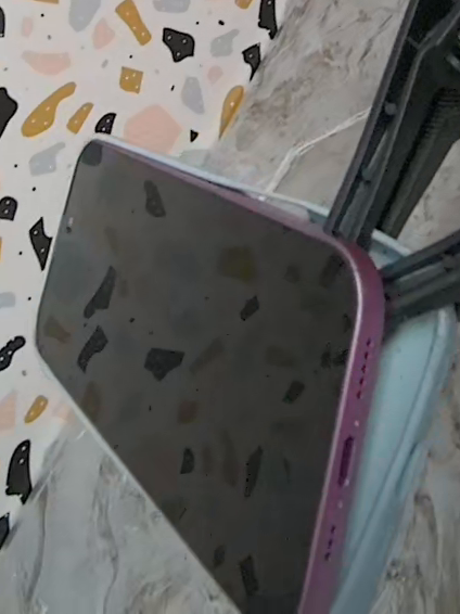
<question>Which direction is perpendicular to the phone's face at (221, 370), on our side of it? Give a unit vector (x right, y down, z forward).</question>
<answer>x=-0.67, y=-0.07, z=-0.74</answer>
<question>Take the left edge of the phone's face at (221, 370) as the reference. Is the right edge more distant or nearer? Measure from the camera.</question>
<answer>Nearer.</answer>
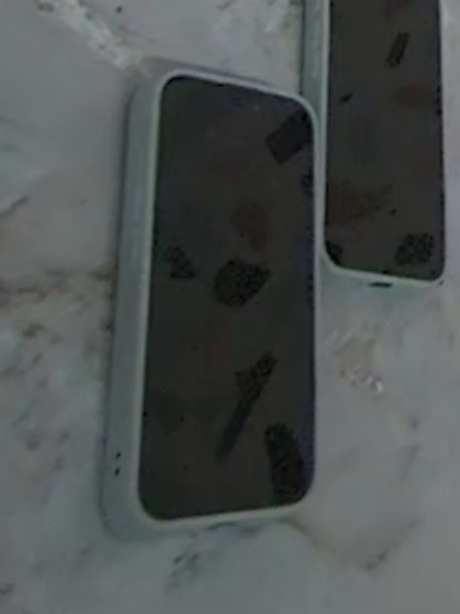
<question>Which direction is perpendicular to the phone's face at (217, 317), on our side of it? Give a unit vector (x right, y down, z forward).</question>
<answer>x=0.70, y=-0.29, z=-0.65</answer>
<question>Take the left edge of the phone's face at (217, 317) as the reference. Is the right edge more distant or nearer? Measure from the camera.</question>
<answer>More distant.</answer>
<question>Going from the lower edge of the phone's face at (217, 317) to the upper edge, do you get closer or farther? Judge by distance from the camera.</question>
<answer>Farther.</answer>
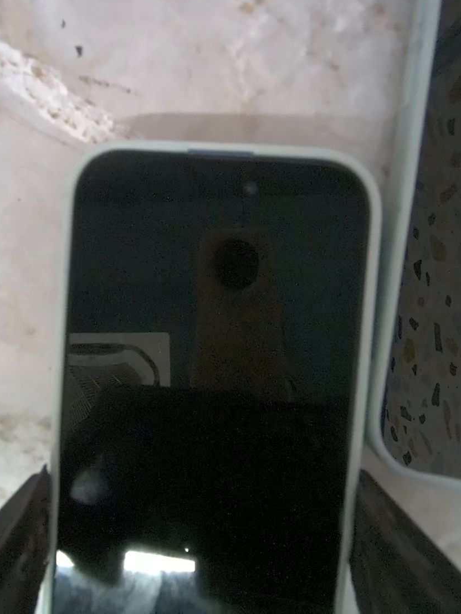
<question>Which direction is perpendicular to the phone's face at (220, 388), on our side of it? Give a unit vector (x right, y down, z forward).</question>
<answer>x=0.01, y=0.10, z=-1.00</answer>
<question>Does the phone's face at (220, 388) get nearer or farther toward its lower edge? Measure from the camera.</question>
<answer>Farther.</answer>
